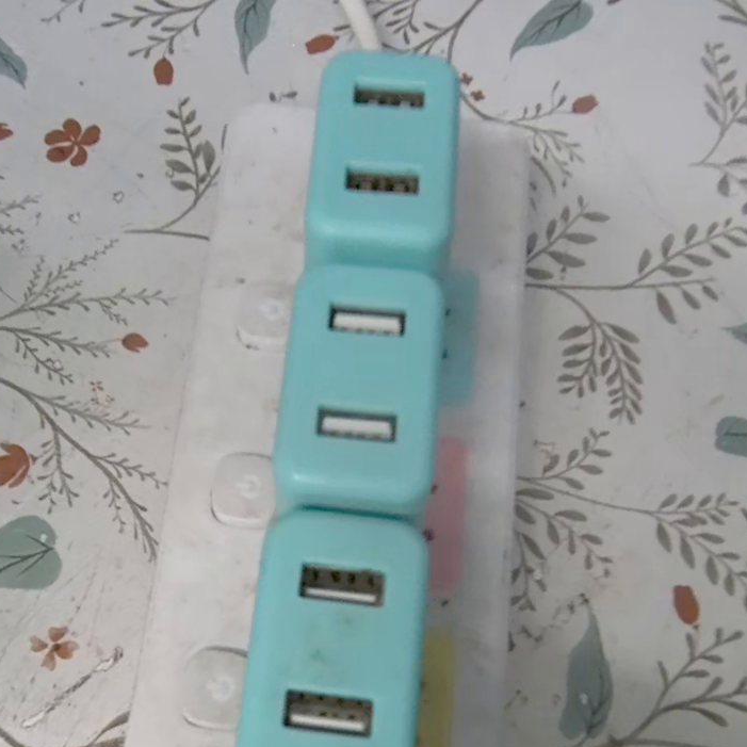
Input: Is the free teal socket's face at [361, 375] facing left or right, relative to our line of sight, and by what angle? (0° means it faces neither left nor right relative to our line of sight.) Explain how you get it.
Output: Normal (right, down, forward): x=0.05, y=-0.55, z=-0.83
Result: 3° right
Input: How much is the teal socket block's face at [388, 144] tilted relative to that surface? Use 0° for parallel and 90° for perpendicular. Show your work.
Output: Normal (right, down, forward): x=0.04, y=-0.55, z=-0.83
Other normal: x=0.05, y=-0.55, z=-0.83
Result: 0°
